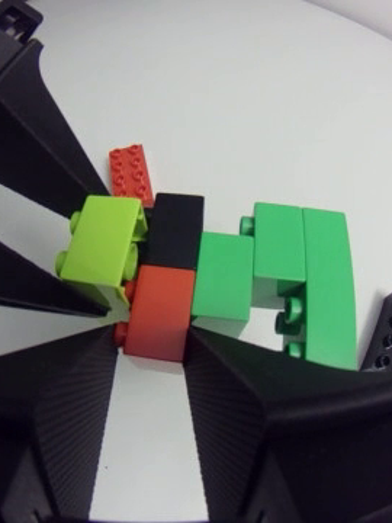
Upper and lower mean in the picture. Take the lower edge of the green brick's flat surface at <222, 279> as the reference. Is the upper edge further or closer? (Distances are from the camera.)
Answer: further
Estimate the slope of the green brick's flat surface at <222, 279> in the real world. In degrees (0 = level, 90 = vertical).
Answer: 3 degrees
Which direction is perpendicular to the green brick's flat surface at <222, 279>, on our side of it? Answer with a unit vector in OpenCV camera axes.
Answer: x=0.00, y=-0.46, z=-0.89
